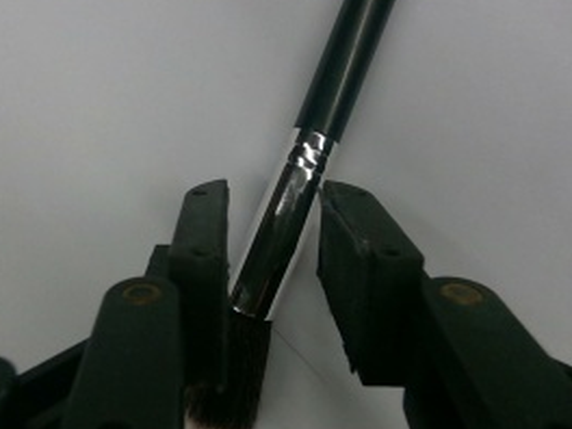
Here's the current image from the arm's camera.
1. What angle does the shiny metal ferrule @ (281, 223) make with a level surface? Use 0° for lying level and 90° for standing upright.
2°
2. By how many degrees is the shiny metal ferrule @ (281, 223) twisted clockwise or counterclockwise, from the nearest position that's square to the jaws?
22° clockwise
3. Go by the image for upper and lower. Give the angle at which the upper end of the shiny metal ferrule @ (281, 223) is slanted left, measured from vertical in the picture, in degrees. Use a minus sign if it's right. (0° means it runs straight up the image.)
-21
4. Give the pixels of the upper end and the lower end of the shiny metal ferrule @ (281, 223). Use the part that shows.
(317, 132) and (245, 315)
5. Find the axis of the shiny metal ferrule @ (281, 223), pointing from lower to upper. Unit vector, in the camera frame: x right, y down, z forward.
x=0.36, y=-0.93, z=0.01
